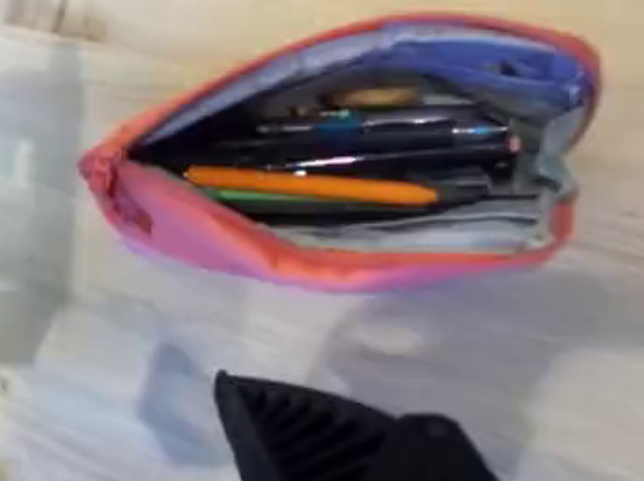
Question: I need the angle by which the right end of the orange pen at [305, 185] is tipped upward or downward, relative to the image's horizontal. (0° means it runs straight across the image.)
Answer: 5 deg down

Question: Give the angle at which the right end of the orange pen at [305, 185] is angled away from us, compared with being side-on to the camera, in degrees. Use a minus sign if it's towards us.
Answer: -4

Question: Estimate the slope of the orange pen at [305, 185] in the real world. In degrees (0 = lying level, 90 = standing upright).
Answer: 2 deg

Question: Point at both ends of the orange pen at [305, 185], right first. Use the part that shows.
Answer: [438, 197] and [185, 174]

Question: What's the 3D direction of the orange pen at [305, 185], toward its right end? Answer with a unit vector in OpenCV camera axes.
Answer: [0.99, 0.14, -0.04]

